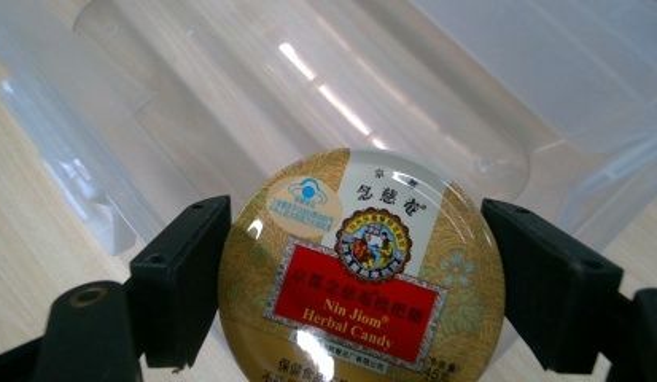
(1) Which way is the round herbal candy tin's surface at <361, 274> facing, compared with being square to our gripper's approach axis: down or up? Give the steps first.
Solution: Normal (right, down, forward): x=-0.04, y=-0.07, z=-1.00
Fingers: x=-0.03, y=-0.31, z=0.95
Result: up
